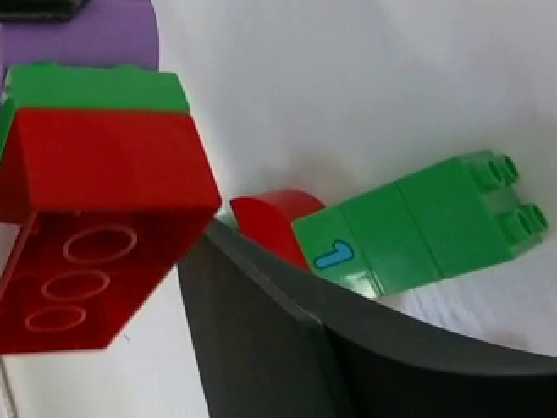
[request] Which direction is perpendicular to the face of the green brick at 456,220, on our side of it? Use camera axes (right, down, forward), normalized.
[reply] [-0.47, 0.14, -0.87]
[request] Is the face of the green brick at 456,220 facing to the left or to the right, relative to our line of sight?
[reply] Left
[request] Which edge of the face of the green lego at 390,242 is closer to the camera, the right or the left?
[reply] Right
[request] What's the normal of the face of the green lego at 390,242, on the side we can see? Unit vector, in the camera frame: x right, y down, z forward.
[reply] [-0.47, 0.14, -0.87]
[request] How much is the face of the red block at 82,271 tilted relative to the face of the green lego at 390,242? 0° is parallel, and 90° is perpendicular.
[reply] 68°
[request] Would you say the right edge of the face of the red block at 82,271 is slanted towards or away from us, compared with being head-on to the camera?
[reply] Away
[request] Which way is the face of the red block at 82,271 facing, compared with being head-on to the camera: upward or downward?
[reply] Down
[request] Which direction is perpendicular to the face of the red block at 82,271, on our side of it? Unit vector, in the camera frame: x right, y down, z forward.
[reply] [0.31, 0.83, -0.46]
